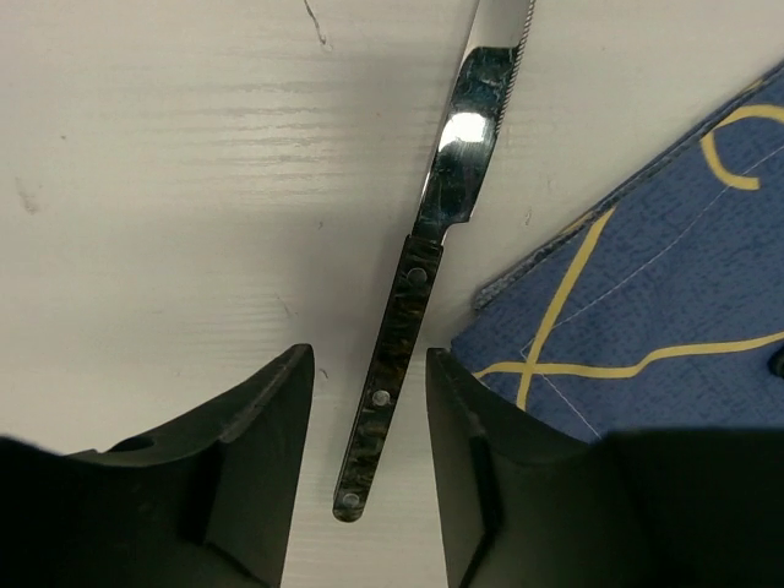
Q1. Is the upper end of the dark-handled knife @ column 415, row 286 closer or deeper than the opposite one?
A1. Closer

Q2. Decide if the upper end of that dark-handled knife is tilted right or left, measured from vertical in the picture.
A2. Right

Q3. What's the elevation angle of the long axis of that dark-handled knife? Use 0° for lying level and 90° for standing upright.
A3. 2°

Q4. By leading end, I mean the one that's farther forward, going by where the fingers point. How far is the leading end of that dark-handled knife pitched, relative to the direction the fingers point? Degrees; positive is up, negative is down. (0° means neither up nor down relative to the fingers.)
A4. 55

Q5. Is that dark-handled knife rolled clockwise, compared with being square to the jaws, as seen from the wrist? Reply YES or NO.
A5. YES

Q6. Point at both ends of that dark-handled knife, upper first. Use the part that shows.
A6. column 496, row 43 and column 337, row 519

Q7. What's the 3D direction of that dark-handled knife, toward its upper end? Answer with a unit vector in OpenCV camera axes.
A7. [0.30, -0.92, -0.25]

